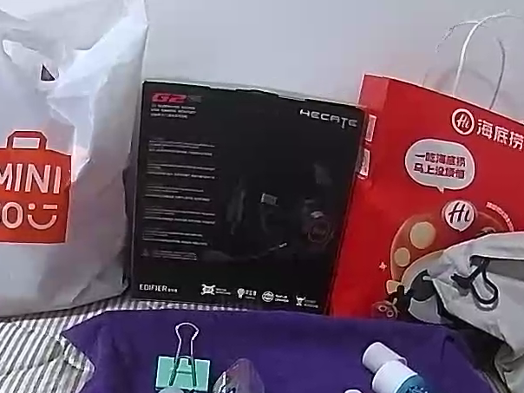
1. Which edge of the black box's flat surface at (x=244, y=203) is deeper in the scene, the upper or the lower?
lower
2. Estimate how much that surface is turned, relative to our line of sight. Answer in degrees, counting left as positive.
-4
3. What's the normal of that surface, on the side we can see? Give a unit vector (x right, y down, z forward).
x=0.09, y=0.22, z=-0.97
